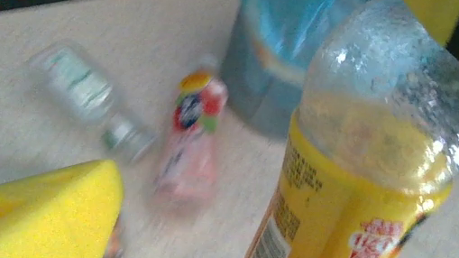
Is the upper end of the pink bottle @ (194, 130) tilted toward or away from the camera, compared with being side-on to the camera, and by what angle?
29° away.
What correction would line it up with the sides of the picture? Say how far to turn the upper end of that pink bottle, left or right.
Turn it 11° left.
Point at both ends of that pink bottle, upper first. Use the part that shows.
(206, 63) and (180, 204)
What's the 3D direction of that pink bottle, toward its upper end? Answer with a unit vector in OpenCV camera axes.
(0.09, -0.87, 0.48)
